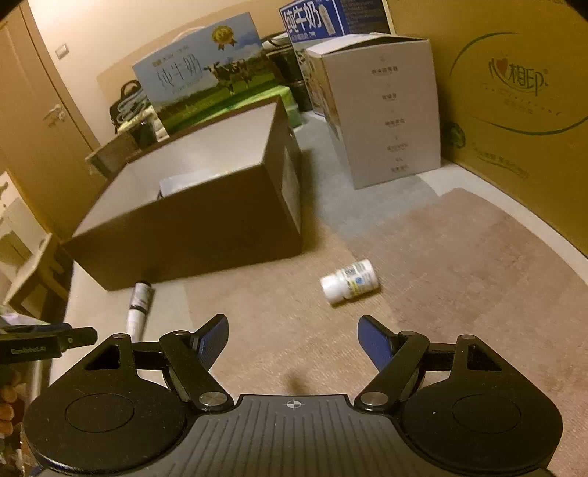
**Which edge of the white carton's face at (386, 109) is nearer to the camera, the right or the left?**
Left.

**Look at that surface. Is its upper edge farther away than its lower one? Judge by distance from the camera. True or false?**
False.

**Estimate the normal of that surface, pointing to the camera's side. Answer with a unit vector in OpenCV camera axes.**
x=0.09, y=0.66, z=-0.74

